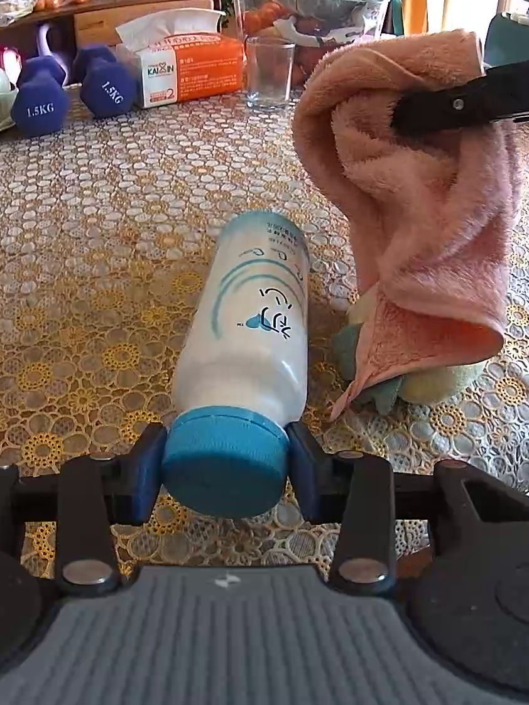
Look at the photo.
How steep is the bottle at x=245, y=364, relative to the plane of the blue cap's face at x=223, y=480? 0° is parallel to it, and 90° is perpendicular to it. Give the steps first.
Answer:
Ends: lower x=212, y=515; upper x=276, y=212
Axis, upper to lower (right, down, forward): (-0.12, 0.68, -0.73)
Other normal: (-0.02, 0.54, -0.84)
Result: 78°.
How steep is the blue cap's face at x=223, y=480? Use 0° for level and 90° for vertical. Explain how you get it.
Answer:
Normal (right, down, forward): (-0.02, 0.54, -0.84)
Up: (0.06, -0.64, -0.77)
Result: 73°.
